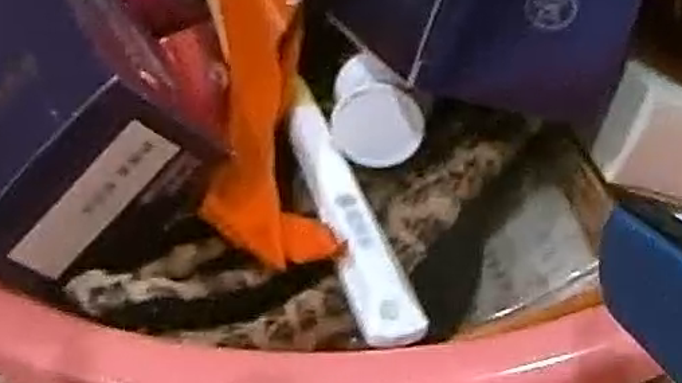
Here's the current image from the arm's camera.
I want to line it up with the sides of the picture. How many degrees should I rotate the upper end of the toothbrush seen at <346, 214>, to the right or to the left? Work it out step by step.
Ends: upper <289, 81>; lower <403, 347>
Result: turn it 23° right
